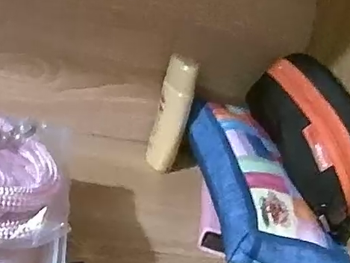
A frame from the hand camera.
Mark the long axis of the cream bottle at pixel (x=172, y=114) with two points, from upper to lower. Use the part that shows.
(x=185, y=57) and (x=155, y=170)
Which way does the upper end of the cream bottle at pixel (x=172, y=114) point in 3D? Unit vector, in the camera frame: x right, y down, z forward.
[0.27, -0.85, -0.44]
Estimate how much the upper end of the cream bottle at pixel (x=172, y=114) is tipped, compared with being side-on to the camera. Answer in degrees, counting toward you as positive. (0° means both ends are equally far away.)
25
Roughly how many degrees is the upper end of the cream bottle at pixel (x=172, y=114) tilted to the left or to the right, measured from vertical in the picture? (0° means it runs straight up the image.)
To the right by 15°.
